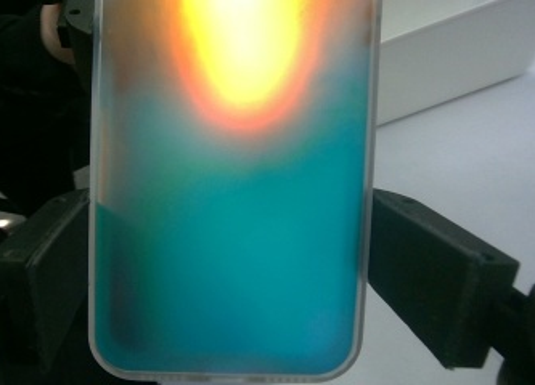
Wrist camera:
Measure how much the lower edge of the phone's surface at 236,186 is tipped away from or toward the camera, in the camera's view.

Toward by 3°.

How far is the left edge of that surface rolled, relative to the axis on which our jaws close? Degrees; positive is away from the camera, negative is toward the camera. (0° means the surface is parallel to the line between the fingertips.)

-1

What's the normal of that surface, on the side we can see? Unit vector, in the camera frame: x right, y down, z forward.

x=0.22, y=-0.04, z=-0.98

